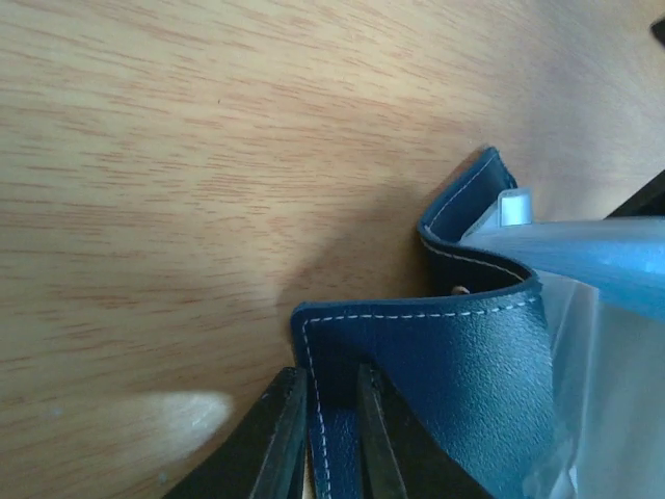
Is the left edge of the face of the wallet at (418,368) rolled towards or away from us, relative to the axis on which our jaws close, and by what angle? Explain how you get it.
Normal (right, down, forward): x=-0.10, y=0.12, z=-0.99
Line between the fingertips: x=1.00, y=0.01, z=-0.01
Result: 6 deg away from us
